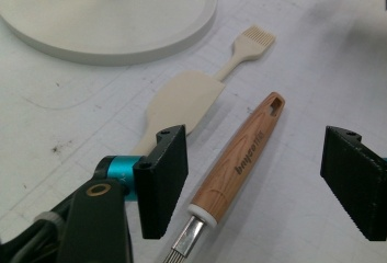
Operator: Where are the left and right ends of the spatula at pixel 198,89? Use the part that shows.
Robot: 125,148 and 270,31
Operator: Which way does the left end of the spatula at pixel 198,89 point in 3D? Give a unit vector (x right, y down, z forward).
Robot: x=-0.64, y=0.61, z=-0.47
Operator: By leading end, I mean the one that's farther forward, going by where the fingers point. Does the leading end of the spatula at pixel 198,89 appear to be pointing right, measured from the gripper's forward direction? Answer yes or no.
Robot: yes
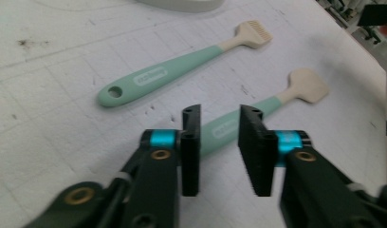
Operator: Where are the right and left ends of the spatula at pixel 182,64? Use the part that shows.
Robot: 267,25 and 100,103
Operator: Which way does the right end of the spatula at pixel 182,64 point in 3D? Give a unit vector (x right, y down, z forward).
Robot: x=0.63, y=-0.47, z=0.62
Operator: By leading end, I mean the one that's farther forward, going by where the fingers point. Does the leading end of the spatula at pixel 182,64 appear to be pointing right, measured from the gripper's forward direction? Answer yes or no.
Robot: yes
